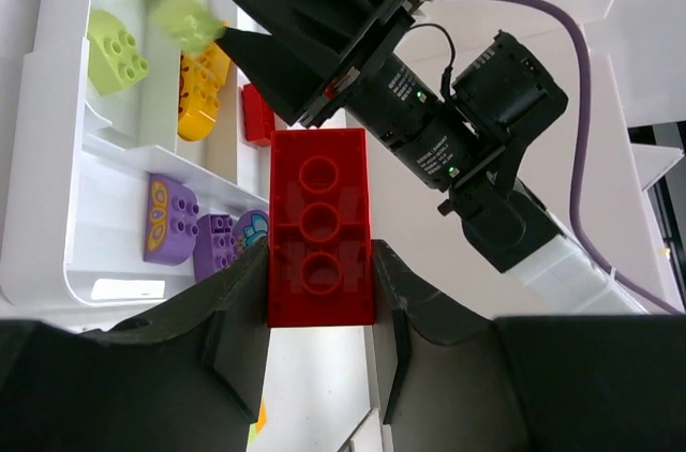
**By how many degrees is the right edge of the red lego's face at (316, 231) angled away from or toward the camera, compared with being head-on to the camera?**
5 degrees toward

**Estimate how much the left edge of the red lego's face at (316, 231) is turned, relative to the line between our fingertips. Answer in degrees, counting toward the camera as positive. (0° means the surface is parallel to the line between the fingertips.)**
0

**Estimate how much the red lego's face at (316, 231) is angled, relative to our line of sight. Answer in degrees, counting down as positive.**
-12

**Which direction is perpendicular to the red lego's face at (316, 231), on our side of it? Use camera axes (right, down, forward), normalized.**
(-0.02, -0.23, -0.97)

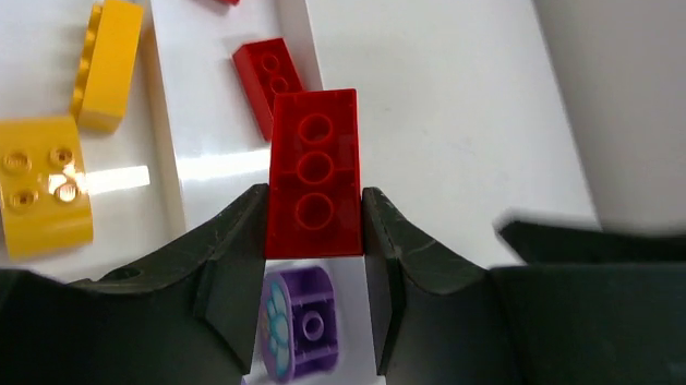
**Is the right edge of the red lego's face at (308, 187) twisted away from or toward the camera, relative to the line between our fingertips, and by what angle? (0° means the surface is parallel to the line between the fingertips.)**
3 degrees toward

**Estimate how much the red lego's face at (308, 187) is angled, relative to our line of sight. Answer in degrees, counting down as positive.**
-21

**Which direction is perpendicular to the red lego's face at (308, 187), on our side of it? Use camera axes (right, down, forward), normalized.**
(-0.05, -0.34, -0.94)

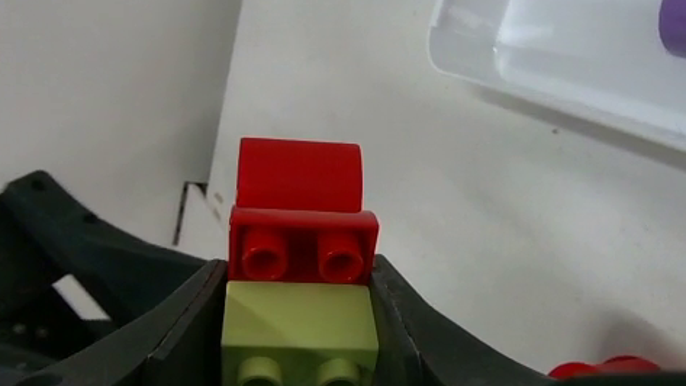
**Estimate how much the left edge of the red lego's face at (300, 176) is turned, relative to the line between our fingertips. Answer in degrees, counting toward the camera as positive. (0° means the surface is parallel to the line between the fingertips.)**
3

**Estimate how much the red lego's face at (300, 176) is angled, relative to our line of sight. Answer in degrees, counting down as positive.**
-32

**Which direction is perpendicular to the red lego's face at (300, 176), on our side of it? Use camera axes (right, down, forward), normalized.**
(0.08, -0.50, -0.86)

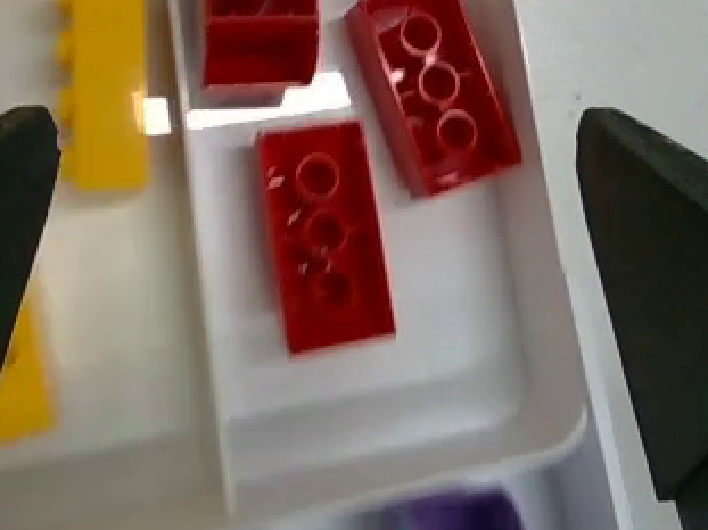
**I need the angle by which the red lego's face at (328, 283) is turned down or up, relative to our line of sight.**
3 degrees down

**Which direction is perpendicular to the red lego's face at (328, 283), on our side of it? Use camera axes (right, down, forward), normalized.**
(0.18, 0.03, -0.98)

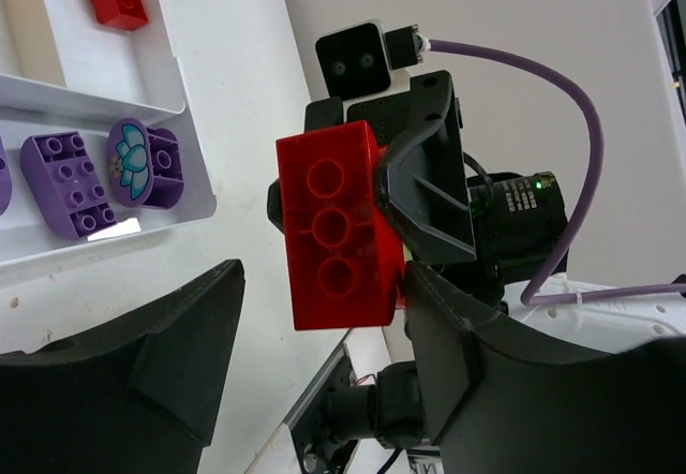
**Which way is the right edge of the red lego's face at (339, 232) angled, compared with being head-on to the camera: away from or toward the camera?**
toward

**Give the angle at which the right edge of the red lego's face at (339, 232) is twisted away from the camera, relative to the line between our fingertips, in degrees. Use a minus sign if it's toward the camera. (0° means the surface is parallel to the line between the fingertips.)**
-14

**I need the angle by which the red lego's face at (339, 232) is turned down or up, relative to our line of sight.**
2 degrees down

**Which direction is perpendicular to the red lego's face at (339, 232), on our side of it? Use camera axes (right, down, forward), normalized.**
(-0.25, 0.04, -0.97)

